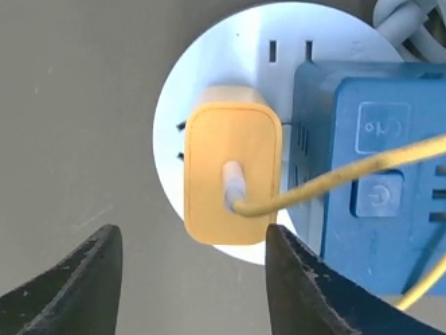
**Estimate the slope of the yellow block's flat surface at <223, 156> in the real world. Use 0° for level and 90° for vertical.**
9 degrees

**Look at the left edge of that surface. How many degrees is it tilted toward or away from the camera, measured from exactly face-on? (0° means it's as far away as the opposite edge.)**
4 degrees toward

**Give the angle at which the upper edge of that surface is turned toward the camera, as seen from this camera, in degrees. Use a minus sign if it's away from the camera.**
6

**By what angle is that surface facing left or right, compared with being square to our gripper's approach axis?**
1 degree right

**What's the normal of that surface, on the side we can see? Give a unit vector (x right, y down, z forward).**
x=0.06, y=0.13, z=-0.99

